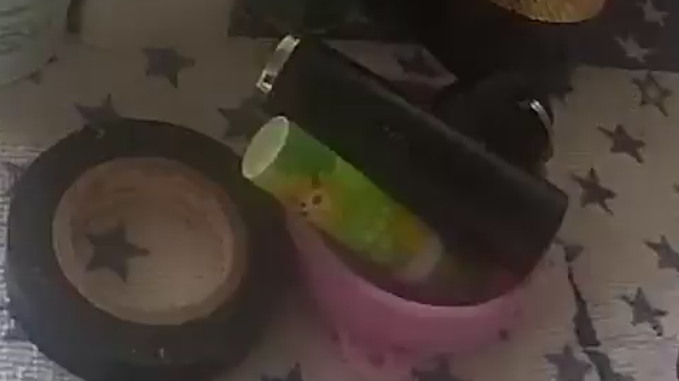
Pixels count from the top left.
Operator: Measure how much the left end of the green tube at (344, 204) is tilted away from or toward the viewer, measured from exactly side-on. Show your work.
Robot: Ends: left (253, 138); right (434, 272)
Axis, right to left (right, down, forward): [-0.74, -0.53, -0.42]
Result: 26 deg toward the viewer
